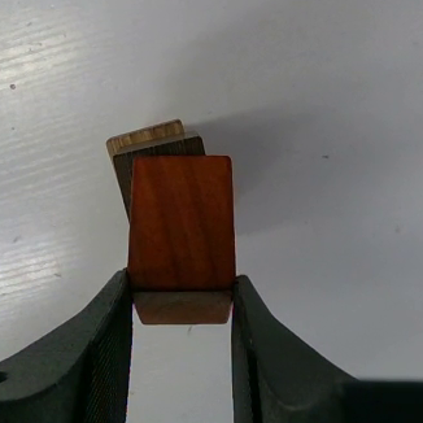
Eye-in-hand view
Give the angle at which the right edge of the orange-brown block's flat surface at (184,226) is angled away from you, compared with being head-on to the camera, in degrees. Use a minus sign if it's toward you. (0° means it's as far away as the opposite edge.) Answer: 3
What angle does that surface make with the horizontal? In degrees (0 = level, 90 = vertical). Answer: 34°
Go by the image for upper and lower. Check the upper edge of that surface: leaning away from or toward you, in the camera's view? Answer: Away from me
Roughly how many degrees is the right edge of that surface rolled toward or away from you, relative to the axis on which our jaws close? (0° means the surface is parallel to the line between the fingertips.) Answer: Away from me by 5°
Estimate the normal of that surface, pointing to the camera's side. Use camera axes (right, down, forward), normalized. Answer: [0.10, -0.36, -0.93]
